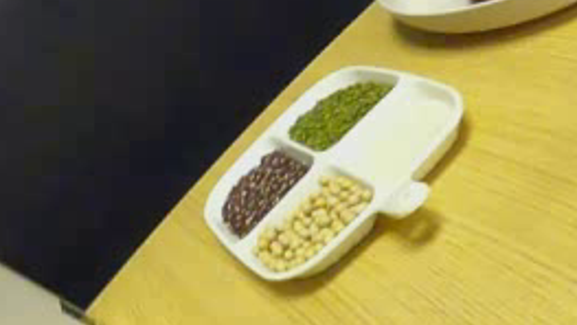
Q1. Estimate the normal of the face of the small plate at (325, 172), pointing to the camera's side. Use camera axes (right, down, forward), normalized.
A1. (-0.67, -0.60, -0.44)

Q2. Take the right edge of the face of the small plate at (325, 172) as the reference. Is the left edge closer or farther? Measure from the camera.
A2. Farther.

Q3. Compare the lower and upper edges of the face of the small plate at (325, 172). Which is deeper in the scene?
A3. Upper.

